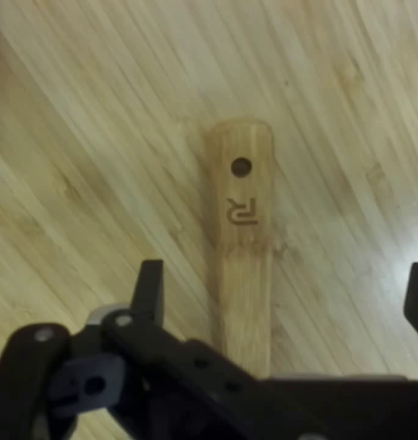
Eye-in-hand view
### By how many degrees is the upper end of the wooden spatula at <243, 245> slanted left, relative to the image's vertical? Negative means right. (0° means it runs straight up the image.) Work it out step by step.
Ends: upper <242, 119>; lower <245, 376>
Result: 1

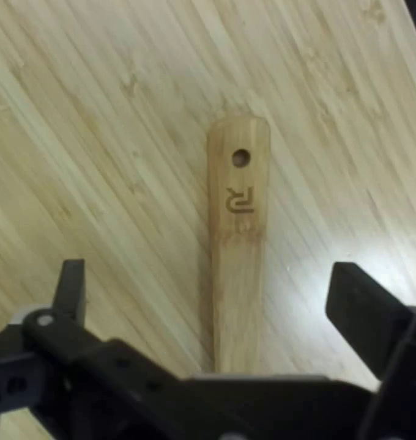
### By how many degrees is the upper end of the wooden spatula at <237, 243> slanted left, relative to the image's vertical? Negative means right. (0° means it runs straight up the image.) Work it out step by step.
Ends: upper <237, 116>; lower <238, 373>
Result: 0

